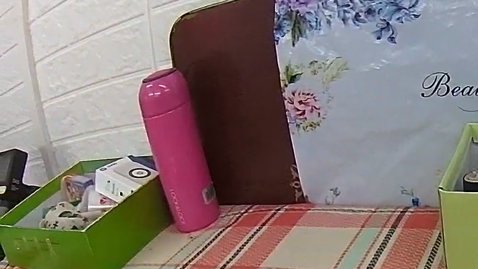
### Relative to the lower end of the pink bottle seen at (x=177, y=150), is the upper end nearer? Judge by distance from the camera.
Yes

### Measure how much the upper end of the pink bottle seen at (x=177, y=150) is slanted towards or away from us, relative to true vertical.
0 deg

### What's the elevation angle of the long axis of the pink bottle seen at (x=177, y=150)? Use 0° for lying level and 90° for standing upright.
89 deg

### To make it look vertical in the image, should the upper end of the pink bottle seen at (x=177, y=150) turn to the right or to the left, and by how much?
Turn it to the right by 16 deg

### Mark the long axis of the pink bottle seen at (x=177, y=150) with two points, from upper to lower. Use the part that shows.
(x=158, y=70) and (x=202, y=228)

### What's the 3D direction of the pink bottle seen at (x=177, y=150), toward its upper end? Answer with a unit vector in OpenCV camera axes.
(-0.25, -0.93, -0.26)

